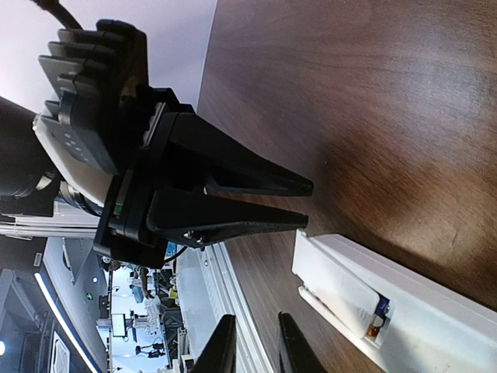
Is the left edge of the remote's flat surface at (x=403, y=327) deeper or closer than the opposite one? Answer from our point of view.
deeper
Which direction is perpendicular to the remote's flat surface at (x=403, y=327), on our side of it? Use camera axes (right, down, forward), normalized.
(-0.91, -0.04, -0.40)
